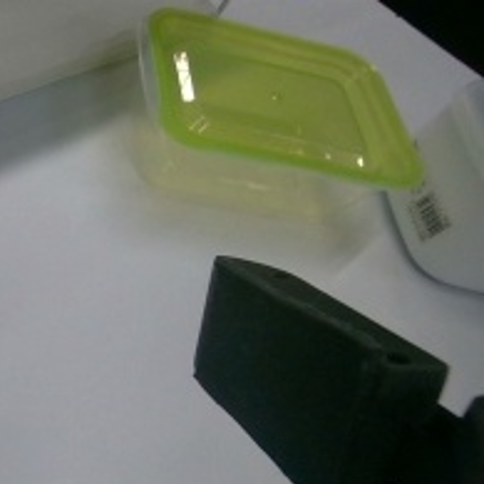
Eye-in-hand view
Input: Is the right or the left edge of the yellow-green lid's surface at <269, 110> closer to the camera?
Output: the left edge
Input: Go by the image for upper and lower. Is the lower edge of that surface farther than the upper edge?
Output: no
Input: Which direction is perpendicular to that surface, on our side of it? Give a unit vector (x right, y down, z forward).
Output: (0.58, -0.54, -0.61)
